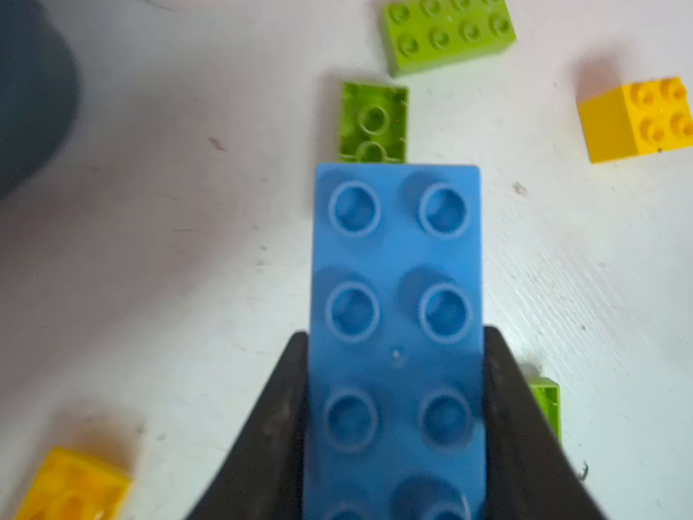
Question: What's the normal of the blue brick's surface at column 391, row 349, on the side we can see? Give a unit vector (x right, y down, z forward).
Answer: x=-0.06, y=0.14, z=-0.99

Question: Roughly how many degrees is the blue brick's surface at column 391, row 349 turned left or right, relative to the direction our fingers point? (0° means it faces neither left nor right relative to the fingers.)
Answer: 0°

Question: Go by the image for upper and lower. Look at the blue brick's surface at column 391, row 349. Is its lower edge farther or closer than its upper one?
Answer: farther

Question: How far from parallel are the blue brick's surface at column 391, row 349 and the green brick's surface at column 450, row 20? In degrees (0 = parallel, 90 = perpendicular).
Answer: 8°

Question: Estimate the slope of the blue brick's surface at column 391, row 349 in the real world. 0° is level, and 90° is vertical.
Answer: 9°

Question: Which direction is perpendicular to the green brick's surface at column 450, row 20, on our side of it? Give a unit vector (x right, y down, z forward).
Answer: x=0.06, y=0.08, z=-0.99

